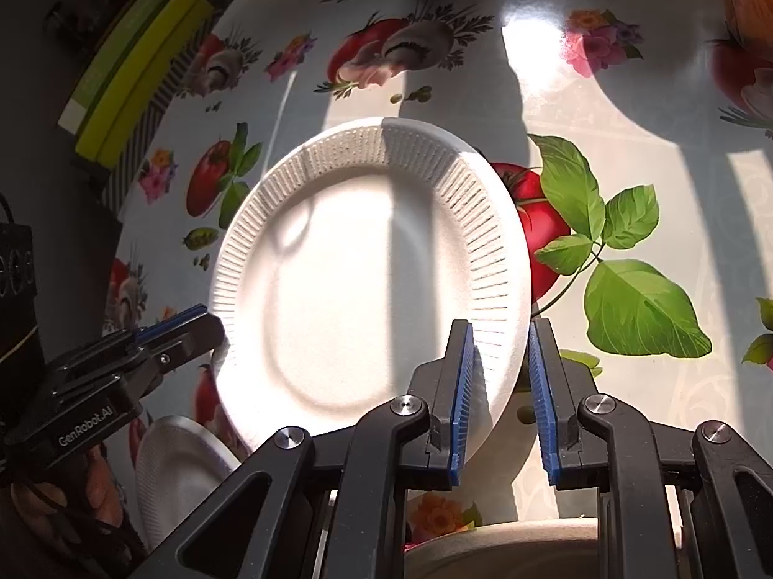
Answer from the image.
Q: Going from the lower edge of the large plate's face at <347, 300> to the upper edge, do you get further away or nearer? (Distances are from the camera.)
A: Further away
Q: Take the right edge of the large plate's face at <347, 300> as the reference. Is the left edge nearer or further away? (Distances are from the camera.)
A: Further away
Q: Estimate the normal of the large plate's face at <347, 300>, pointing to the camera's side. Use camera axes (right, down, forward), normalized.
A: x=-0.53, y=-0.20, z=-0.83
